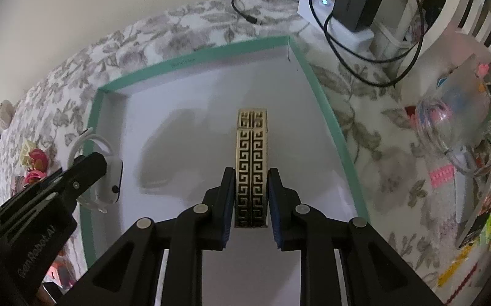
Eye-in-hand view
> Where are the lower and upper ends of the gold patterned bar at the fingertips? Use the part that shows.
(249, 227) and (254, 108)
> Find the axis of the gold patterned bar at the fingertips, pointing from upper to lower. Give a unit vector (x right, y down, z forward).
x=-0.05, y=0.99, z=-0.14
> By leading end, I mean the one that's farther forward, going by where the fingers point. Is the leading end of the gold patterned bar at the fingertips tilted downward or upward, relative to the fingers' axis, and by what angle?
upward by 58 deg
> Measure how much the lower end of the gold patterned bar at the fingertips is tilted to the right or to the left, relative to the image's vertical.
to the left by 3 deg
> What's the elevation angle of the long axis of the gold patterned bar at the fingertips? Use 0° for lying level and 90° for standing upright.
10 deg
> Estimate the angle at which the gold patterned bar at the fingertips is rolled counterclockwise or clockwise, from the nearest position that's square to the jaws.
clockwise by 3 deg
